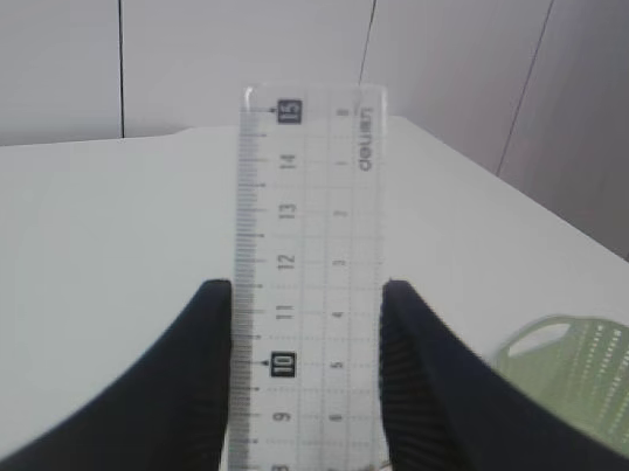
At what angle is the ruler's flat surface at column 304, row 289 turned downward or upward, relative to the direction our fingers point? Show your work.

Normal (right, down, forward): (0.06, 0.04, -1.00)
Fingers: (-0.02, -0.46, 0.89)
Result: 25° upward

